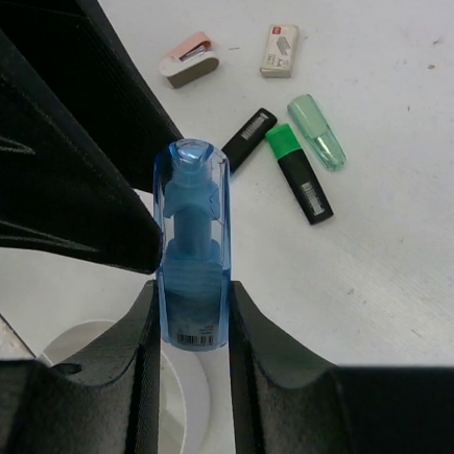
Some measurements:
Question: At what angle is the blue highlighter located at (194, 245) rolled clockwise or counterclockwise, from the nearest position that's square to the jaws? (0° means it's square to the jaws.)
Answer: CW by 1 degree.

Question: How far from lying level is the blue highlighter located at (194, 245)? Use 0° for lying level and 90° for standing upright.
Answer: 43 degrees.

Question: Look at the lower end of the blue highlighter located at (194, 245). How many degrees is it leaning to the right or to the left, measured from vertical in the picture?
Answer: Left by 1 degree.

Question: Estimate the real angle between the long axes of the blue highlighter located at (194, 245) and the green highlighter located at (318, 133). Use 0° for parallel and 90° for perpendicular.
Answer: 54 degrees.

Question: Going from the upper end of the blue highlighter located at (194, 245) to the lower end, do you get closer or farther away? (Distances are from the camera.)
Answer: Farther away.

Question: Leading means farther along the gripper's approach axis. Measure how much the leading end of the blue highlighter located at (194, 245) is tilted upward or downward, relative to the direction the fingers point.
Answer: Up by 73 degrees.

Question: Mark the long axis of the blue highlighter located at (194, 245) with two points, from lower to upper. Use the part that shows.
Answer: (193, 351) and (195, 140)

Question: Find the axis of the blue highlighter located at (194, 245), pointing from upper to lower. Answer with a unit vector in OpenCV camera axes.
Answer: x=-0.05, y=0.85, z=0.53

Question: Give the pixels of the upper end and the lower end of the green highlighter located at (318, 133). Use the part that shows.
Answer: (296, 97) and (340, 168)

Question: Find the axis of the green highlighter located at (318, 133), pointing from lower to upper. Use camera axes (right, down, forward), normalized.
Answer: x=-0.46, y=-0.86, z=0.21

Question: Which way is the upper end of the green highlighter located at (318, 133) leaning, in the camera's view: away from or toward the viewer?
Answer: Away.

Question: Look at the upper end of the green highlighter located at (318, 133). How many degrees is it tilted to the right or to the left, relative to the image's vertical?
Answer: Left by 32 degrees.

